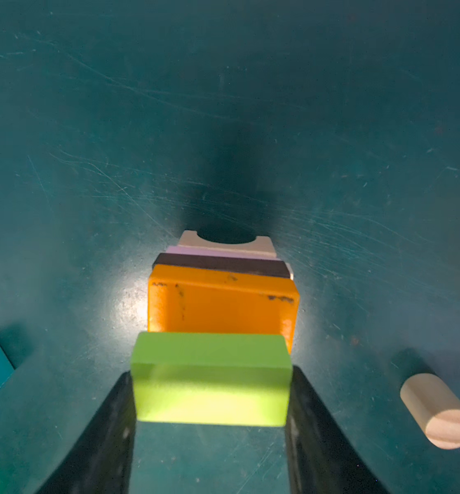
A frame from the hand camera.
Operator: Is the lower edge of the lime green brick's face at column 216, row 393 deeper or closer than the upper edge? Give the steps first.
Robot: Normal (right, down, forward): [0.05, 0.33, -0.94]
Result: deeper
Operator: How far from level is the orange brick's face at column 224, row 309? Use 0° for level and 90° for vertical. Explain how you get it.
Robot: Normal (right, down, forward): [0.00, 0.33, -0.95]
Up: [0.00, 0.35, -0.94]
Result: 2°
